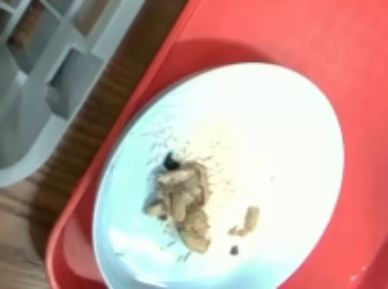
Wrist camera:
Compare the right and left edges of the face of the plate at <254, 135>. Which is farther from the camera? right
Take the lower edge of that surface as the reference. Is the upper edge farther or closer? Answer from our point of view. closer
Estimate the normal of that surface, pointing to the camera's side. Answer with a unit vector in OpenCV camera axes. [0.42, 0.45, -0.78]
